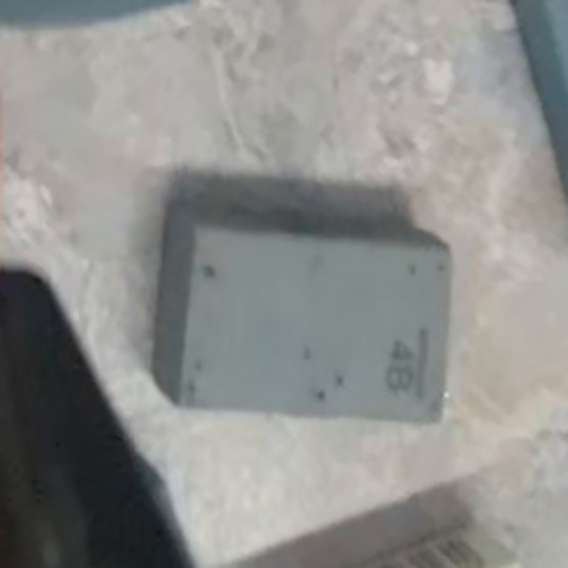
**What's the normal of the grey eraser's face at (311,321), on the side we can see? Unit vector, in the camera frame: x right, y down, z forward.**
[0.48, 0.30, -0.83]

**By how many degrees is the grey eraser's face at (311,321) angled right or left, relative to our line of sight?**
Right by 31 degrees.

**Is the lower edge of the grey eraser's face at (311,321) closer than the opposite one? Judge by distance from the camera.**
No.

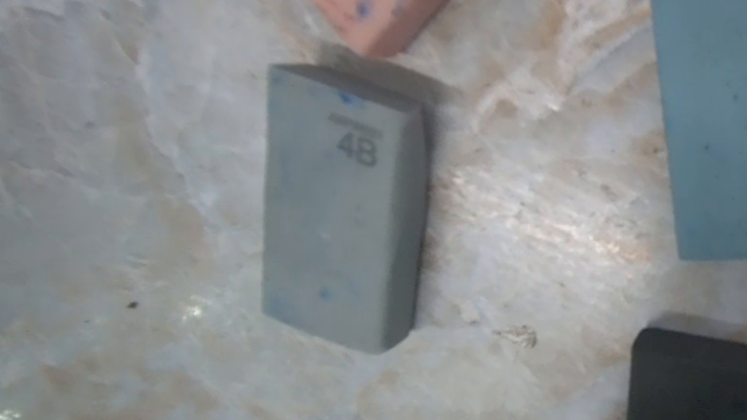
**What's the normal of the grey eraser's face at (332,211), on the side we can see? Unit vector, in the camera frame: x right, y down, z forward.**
[-0.62, 0.26, -0.74]

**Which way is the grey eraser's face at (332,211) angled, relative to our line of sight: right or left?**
Left.

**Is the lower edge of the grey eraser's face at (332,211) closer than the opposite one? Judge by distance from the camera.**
No.

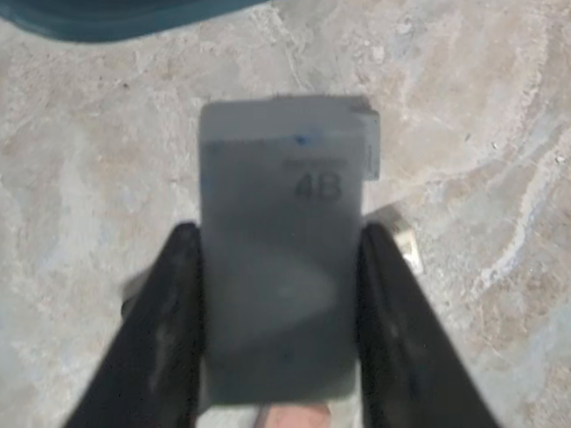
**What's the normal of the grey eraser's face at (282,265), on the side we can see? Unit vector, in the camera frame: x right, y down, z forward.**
[0.05, 0.52, -0.86]

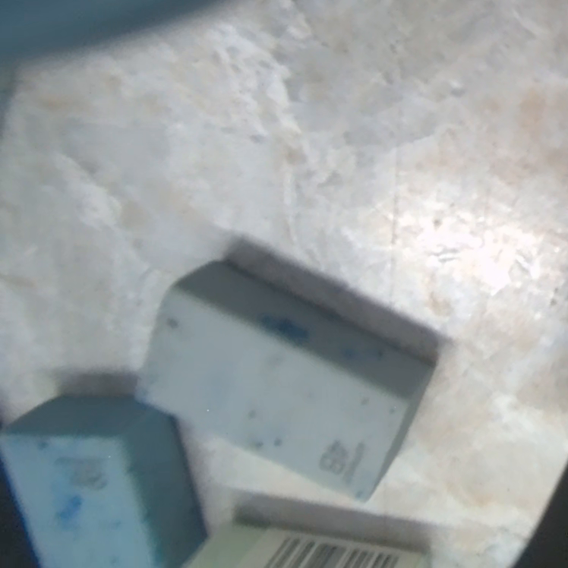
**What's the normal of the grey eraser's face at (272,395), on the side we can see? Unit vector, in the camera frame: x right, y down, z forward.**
[-0.58, 0.45, -0.68]

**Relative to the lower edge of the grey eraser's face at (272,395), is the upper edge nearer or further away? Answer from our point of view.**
Nearer.

